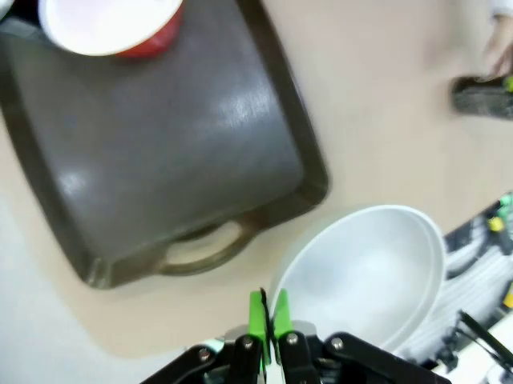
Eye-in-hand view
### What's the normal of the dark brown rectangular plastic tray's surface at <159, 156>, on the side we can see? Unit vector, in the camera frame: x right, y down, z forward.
x=0.14, y=0.26, z=-0.96

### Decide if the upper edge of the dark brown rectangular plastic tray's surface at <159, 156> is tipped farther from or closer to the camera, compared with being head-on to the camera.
closer to the camera

